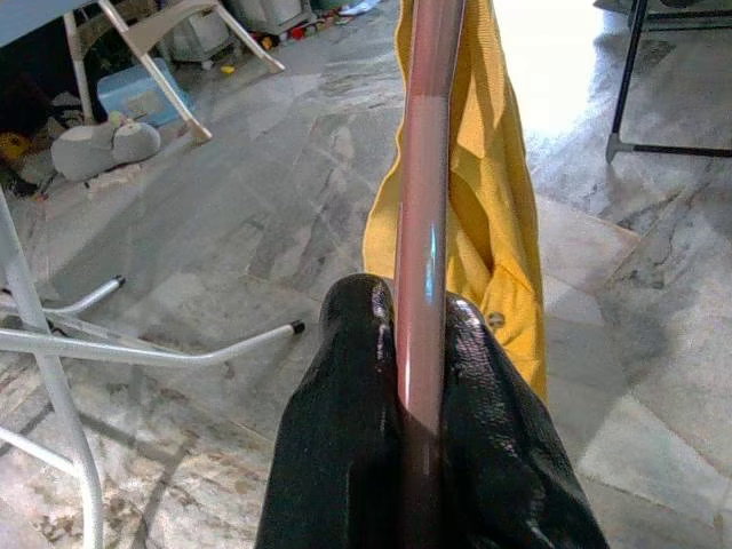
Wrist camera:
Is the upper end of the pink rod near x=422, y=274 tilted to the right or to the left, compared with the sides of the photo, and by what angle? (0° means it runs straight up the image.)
1 degree to the right

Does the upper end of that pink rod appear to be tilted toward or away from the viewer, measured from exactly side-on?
away from the viewer

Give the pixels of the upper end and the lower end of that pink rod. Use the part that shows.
x=428, y=0 and x=415, y=548

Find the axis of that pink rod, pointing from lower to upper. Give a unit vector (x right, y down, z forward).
(0.07, -0.93, 0.36)

